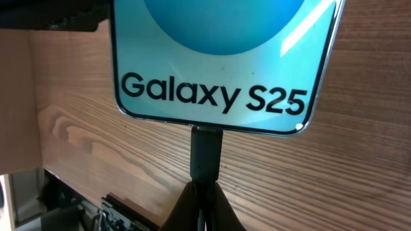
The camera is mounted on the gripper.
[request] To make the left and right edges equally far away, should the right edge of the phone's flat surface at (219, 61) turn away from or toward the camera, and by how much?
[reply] Turn it 3° away from the camera.
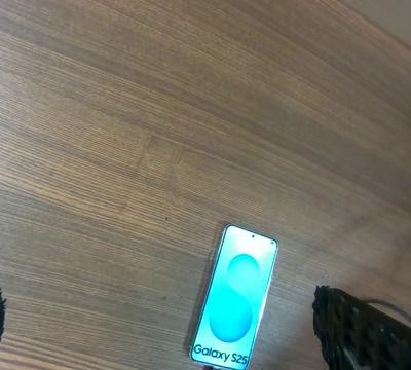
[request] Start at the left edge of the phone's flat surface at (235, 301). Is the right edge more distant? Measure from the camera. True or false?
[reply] True.
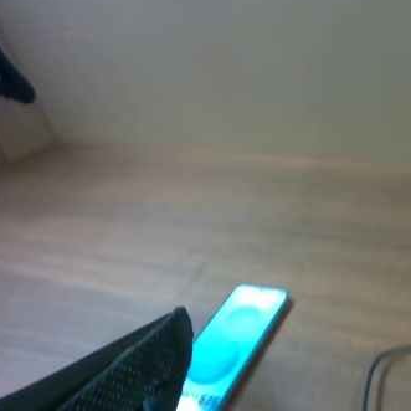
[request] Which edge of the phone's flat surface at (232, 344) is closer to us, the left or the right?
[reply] Right.
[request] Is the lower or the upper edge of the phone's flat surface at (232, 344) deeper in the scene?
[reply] Upper.
